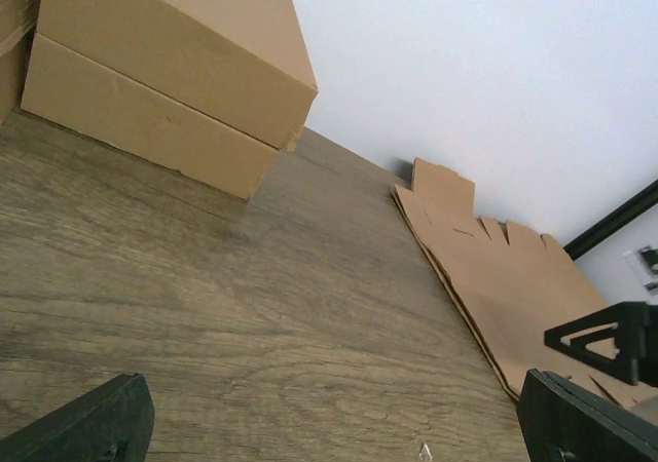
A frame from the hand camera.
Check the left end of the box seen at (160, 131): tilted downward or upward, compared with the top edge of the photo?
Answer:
up
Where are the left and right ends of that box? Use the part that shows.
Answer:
(23, 72) and (266, 177)
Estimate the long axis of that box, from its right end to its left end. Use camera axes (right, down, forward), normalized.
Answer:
x=-0.83, y=-0.33, z=-0.46
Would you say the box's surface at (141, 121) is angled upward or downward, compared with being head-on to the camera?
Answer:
down
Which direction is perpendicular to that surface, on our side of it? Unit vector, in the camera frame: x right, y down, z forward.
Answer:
x=0.11, y=0.71, z=-0.70
